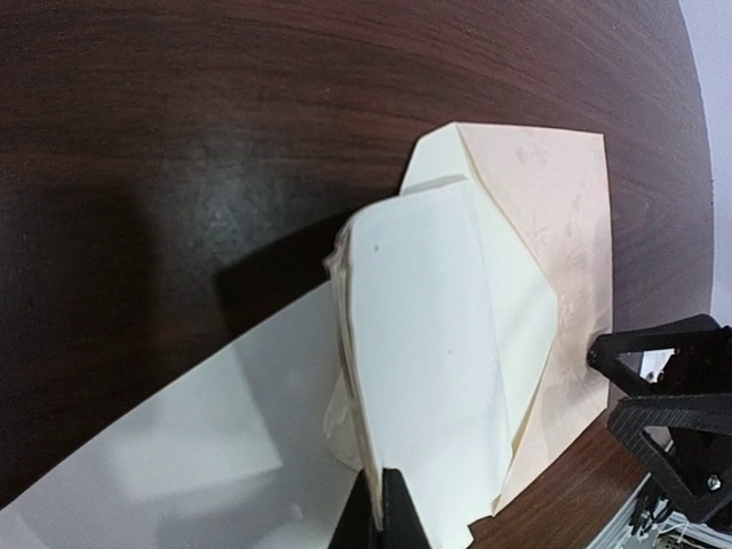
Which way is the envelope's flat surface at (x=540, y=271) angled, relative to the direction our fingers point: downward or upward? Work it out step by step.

Normal (right, down, forward): [0.51, 0.07, -0.86]
Fingers: [0.04, -0.38, 0.92]
Result: Up

